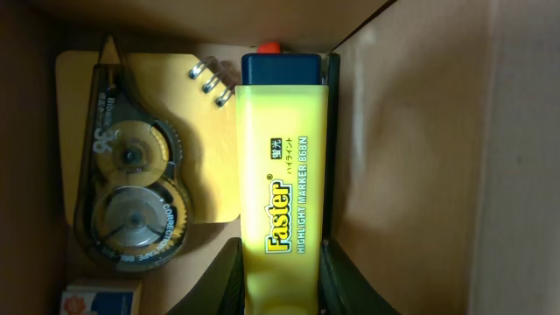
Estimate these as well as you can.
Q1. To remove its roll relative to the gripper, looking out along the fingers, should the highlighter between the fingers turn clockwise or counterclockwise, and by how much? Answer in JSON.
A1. {"turn": "CW", "degrees": 2}

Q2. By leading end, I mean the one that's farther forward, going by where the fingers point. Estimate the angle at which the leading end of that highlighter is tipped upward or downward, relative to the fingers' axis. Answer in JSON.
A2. {"direction": "up", "degrees": 75}

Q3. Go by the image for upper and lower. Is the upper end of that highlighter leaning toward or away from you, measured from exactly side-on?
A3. Toward

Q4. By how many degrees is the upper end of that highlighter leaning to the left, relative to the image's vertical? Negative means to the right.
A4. 1

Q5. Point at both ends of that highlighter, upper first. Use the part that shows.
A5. (278, 54) and (283, 314)

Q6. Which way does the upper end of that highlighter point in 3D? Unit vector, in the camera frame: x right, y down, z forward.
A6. x=-0.02, y=-0.98, z=-0.18

